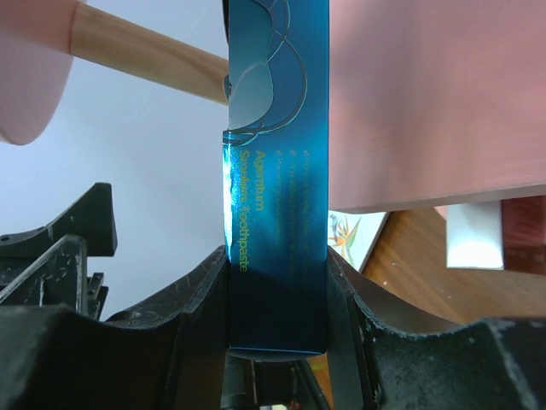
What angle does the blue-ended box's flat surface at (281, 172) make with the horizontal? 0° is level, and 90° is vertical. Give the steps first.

Normal (right, down, forward): (-0.05, -0.02, -1.00)
Up: (-0.88, -0.17, -0.43)
Result: 61 deg.

